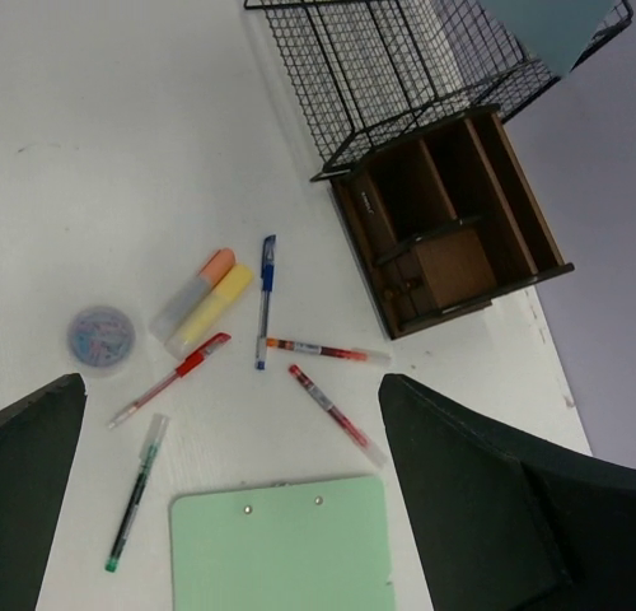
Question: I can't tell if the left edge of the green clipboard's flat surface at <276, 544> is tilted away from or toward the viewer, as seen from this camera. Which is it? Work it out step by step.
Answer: Normal (right, down, forward): [0.40, -0.21, -0.89]
Result: toward the viewer

